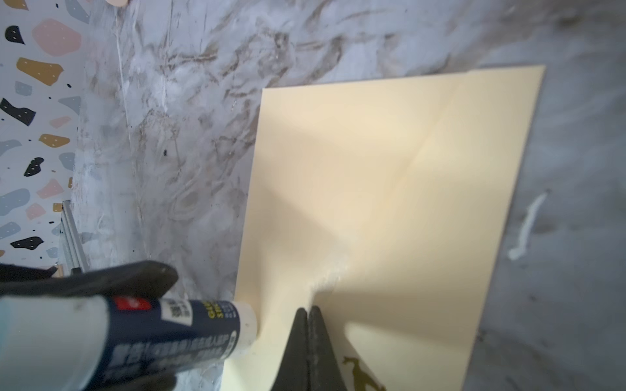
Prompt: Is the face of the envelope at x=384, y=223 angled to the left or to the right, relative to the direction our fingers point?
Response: Left

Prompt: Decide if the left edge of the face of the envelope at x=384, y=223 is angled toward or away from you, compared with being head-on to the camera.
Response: Away

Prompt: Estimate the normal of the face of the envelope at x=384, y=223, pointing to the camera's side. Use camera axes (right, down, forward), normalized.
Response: [-0.56, -0.02, -0.83]

